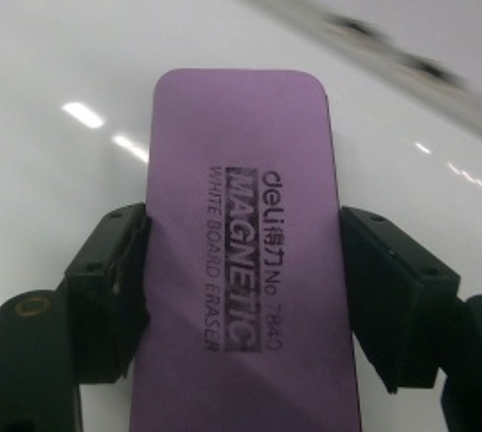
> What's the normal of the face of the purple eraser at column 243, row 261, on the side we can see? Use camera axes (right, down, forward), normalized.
(0.07, -0.29, -0.95)
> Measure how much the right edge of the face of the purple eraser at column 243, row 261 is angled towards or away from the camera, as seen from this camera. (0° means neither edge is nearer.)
away from the camera by 5 degrees
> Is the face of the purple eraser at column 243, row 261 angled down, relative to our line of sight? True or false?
false
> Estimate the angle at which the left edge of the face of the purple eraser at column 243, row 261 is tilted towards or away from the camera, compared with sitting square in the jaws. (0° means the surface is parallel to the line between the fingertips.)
away from the camera by 2 degrees
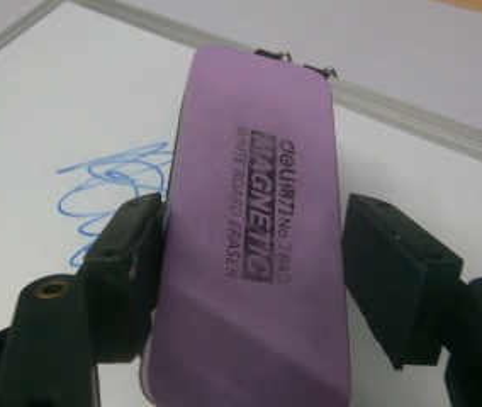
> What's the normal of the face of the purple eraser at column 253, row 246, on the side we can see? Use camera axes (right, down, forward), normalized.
(0.19, -0.39, -0.90)
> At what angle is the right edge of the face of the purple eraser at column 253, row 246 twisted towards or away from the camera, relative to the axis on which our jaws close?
away from the camera by 7 degrees
